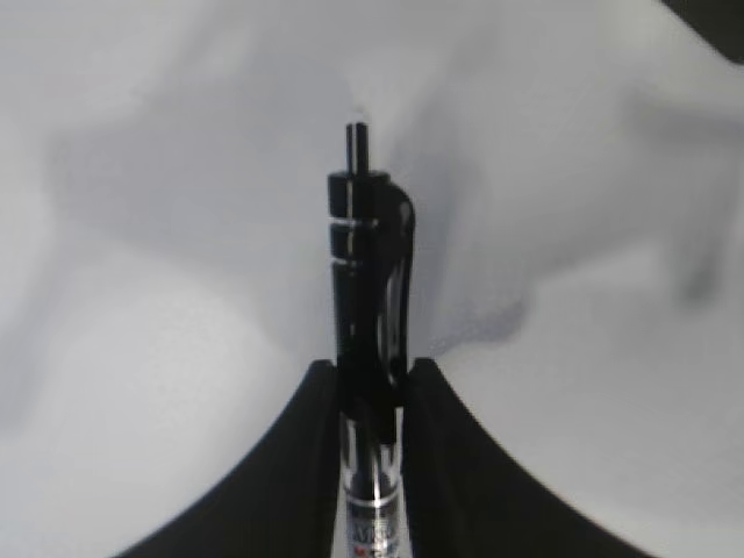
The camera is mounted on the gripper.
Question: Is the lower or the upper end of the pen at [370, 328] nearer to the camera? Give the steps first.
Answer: Ends: upper [370, 122]; lower [371, 557]
Axis, lower to upper (right, down, forward): x=0.00, y=-0.96, z=-0.27
Result: upper

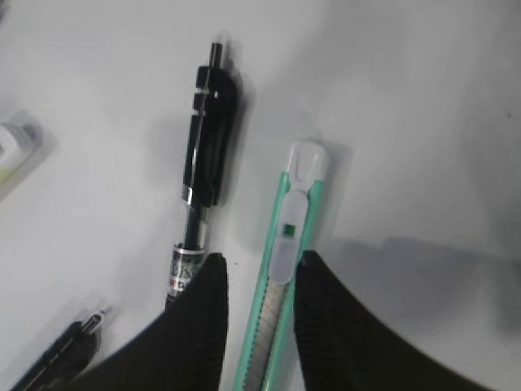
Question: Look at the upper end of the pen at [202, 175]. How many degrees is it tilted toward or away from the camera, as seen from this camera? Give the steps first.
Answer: Ends: upper [223, 44]; lower [179, 307]
Axis, lower to upper (right, down, forward): x=0.18, y=-0.98, z=-0.13
Result: 7 deg toward

